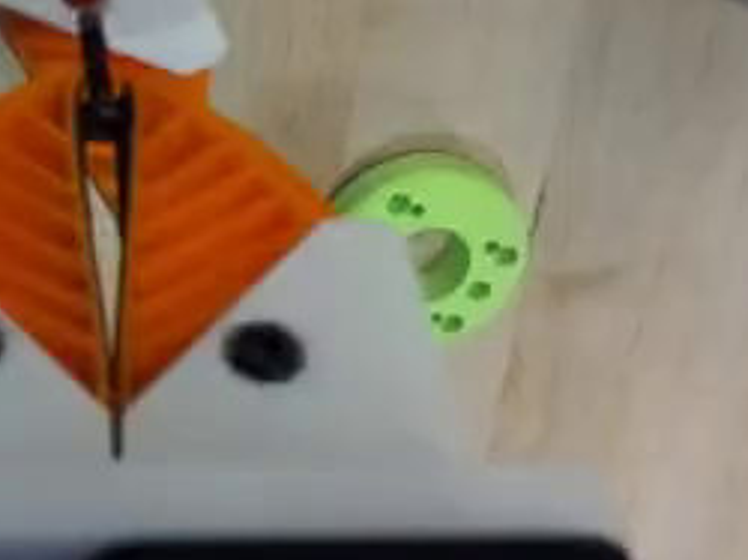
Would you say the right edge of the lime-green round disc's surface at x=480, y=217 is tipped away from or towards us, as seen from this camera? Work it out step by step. Normal (right, down, forward): [0.32, 0.55, -0.77]
Result: away from us
